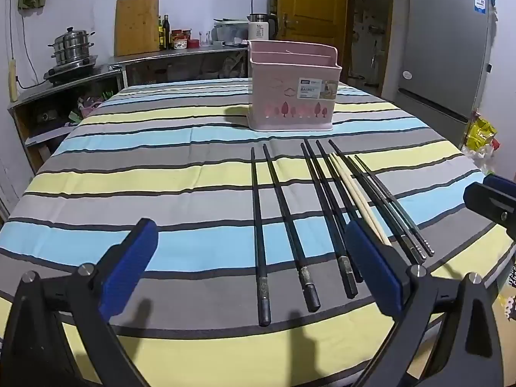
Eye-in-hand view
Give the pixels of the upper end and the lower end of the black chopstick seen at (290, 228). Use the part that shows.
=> (264, 144) and (315, 311)
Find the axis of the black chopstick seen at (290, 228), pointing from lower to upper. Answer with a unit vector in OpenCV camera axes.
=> (-0.14, -0.65, 0.75)
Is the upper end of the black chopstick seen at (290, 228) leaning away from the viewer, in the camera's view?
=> yes
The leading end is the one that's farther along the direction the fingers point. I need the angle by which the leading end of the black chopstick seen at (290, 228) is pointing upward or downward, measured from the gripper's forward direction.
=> 16° upward
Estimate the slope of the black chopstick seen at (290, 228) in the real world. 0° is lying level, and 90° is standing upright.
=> 1°
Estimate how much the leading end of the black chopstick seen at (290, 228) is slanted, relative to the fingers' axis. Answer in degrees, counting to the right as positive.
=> -6
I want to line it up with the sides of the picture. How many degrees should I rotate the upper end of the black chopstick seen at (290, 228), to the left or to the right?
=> turn it 17° to the right
